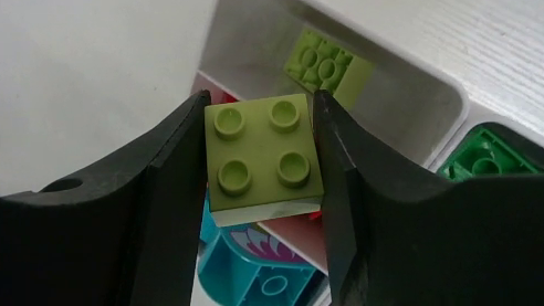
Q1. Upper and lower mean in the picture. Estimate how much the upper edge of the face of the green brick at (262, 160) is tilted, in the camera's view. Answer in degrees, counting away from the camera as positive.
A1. 19

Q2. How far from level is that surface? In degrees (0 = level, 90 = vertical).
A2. 36 deg

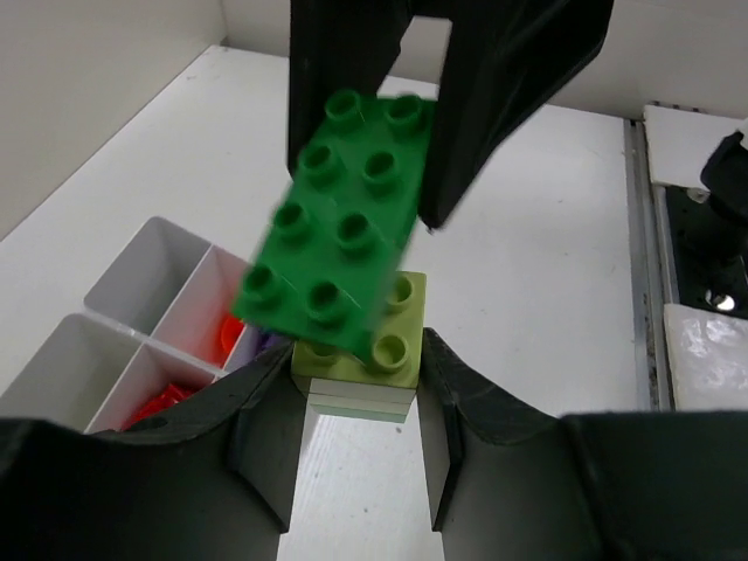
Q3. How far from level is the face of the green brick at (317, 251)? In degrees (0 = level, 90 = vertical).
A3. 15 deg

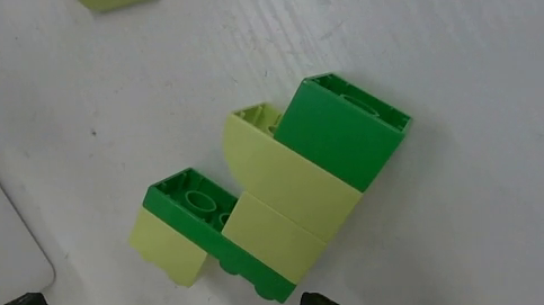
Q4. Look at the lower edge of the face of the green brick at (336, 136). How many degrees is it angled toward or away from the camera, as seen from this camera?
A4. Away from the camera by 10 deg

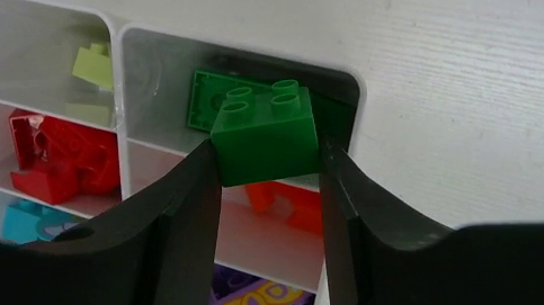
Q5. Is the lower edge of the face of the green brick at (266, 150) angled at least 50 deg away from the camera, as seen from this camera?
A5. No

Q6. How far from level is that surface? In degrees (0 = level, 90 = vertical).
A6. 23 deg

